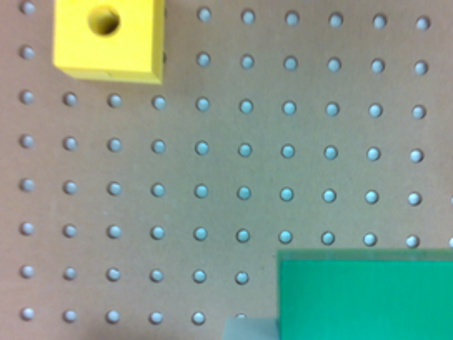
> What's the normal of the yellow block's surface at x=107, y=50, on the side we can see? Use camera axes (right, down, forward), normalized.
(-0.07, -0.01, -1.00)
